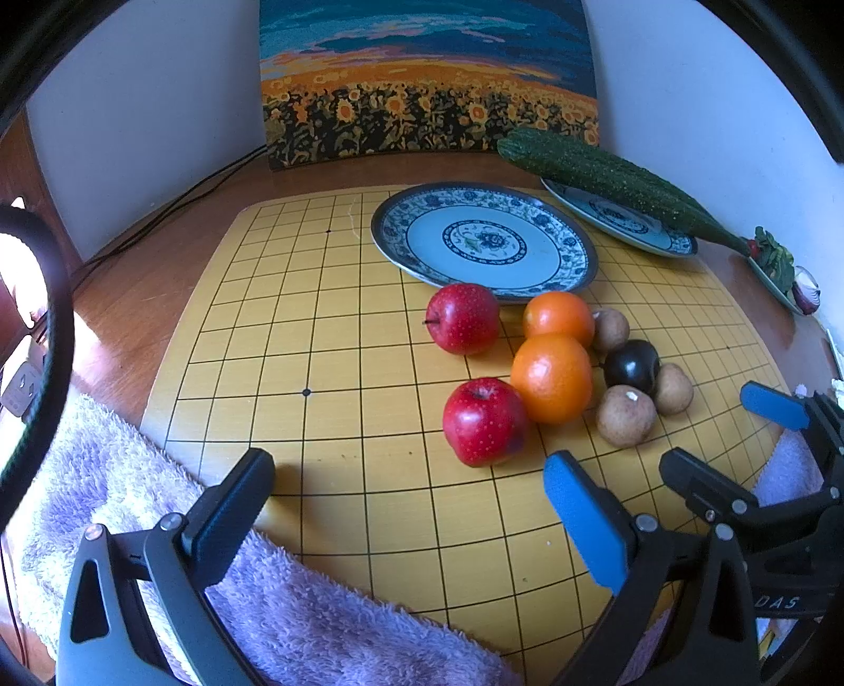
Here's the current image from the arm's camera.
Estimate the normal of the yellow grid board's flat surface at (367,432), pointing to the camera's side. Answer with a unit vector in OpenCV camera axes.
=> [0.03, -0.65, -0.76]
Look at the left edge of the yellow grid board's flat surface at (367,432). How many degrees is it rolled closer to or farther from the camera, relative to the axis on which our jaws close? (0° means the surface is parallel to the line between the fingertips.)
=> Farther from the camera by 1 degree
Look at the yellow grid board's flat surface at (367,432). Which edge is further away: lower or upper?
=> The upper edge
